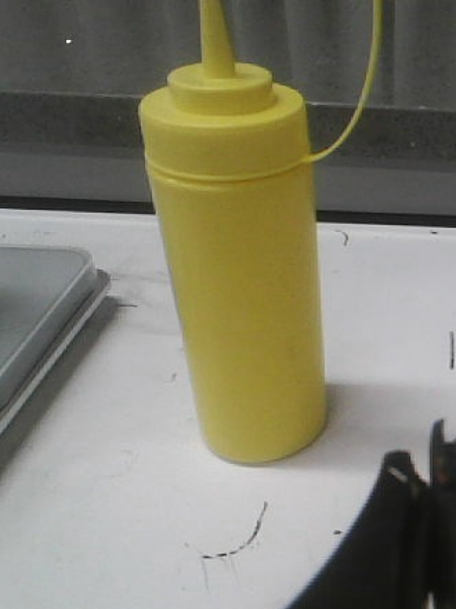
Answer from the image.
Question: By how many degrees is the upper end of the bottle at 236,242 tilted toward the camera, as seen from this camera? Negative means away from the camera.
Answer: 26

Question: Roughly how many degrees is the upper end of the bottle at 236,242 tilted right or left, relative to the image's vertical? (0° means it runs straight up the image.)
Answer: Left by 8°.

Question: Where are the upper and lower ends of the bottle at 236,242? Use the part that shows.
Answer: 201,0 and 266,461

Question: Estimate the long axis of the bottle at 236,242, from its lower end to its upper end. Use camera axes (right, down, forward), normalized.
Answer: [-0.13, -0.87, -0.48]

